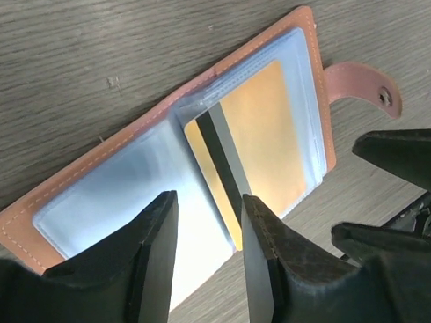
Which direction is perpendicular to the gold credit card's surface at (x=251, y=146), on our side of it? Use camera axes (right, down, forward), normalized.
(0.58, 0.37, -0.73)
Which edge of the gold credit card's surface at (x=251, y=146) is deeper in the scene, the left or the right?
The right edge.
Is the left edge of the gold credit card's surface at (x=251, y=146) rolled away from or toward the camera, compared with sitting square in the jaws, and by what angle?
35° toward the camera.
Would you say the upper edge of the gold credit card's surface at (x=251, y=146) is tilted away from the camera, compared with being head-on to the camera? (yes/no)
No.
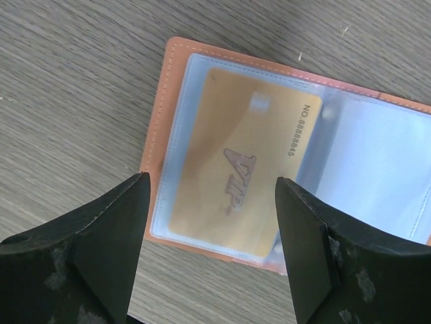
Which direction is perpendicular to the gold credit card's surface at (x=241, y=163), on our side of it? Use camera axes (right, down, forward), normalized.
(-0.07, 0.26, -0.96)
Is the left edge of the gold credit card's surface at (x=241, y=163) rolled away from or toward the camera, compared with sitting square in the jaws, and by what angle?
4° away from the camera.
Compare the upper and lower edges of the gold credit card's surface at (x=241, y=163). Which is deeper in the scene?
The lower edge.
